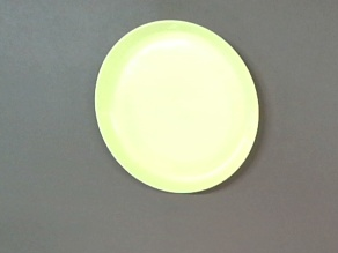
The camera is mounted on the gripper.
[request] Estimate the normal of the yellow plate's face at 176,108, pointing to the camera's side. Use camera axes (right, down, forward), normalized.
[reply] [-0.25, 0.02, -0.97]
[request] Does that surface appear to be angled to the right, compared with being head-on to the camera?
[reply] No.
